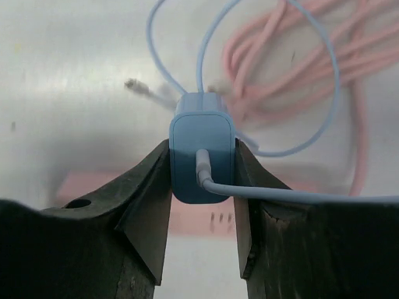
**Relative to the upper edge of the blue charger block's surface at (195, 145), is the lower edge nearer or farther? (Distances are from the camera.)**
Farther.

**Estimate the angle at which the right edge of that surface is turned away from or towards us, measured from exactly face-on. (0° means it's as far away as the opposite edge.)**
1° towards.

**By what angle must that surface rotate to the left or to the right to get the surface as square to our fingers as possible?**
Turn it 4° left.

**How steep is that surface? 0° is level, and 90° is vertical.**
11°.

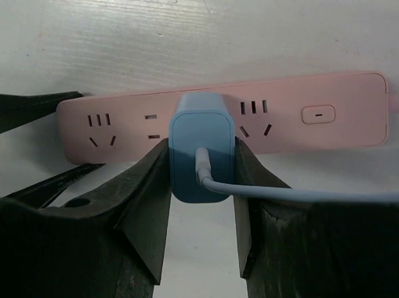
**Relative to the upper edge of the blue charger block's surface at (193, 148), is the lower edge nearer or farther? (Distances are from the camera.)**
Farther.

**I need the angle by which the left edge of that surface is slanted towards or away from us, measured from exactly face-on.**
5° away.

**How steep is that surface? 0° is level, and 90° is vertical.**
8°.

